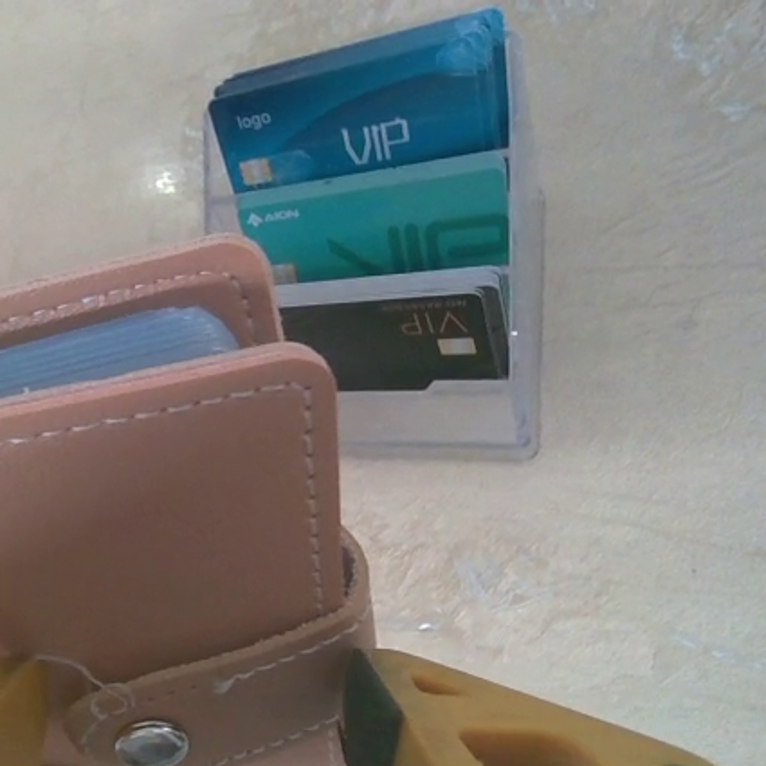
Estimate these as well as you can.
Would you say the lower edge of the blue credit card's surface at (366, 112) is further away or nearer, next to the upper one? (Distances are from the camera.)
Further away
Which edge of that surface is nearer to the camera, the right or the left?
Right
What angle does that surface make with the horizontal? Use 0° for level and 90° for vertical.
43 deg
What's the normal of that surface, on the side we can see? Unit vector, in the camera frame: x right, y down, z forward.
x=-0.22, y=0.54, z=-0.82
